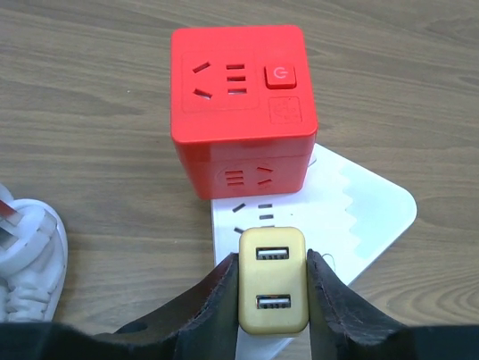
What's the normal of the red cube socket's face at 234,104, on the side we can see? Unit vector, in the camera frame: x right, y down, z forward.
[0.02, -0.39, -0.92]
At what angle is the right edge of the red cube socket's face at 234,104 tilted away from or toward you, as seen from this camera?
1° away
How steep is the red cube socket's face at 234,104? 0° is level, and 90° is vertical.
9°
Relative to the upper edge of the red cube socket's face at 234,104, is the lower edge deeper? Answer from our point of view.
no
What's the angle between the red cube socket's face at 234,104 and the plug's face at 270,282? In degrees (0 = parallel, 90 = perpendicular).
5°
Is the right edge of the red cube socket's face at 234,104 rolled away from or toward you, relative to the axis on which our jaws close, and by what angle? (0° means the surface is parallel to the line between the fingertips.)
9° away
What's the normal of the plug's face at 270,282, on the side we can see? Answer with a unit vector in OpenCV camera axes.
[-0.05, -0.44, -0.90]
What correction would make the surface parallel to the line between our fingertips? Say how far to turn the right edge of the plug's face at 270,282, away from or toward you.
turn it 5° toward me
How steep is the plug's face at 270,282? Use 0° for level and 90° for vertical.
13°
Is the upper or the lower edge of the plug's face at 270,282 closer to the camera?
lower
